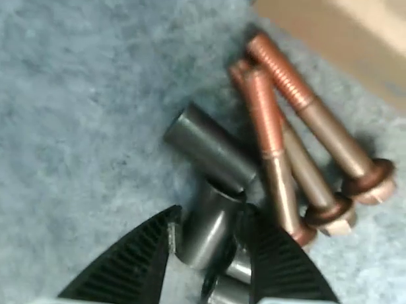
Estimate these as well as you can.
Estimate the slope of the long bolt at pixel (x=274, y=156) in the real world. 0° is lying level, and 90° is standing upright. 0°
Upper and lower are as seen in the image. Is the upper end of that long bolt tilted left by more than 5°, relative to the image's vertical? yes
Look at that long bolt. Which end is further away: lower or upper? the lower end
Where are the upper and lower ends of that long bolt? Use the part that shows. (x=254, y=68) and (x=296, y=247)
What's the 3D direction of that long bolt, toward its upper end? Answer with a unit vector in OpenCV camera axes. (-0.29, -0.92, -0.28)
